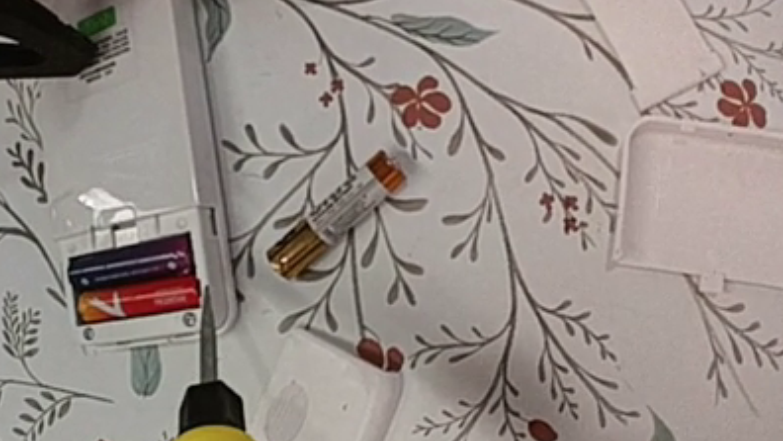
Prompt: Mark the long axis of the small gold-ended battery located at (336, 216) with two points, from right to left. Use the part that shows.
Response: (396, 163) and (275, 269)

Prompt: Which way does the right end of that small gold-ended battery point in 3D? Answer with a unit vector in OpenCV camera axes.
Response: [0.75, -0.64, -0.16]

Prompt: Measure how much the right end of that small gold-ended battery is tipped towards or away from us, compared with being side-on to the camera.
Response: towards us by 13 deg

